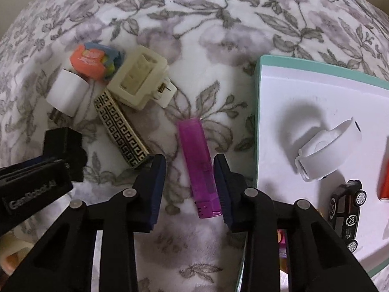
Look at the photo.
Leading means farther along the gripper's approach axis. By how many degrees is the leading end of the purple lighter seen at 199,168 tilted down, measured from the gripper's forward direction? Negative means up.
-55
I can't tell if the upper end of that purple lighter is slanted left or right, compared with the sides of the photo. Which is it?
Left
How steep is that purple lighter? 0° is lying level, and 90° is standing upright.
0 degrees
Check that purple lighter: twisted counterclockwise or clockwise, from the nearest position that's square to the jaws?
Counterclockwise
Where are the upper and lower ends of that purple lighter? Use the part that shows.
187,119 and 211,217
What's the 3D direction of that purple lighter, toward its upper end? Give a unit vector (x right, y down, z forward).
x=-0.23, y=-0.96, z=0.16
